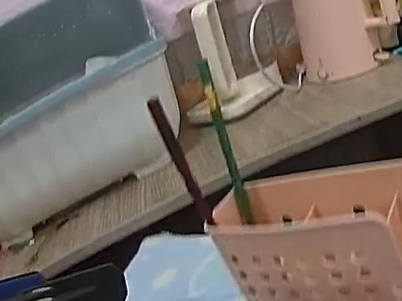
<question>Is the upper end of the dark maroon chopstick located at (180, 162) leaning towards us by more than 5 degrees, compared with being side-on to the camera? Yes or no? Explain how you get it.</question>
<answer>Ends: upper (151, 98); lower (211, 225)
Axis, lower to upper (right, down, forward): x=-0.42, y=-0.86, z=-0.29
Result: Yes</answer>
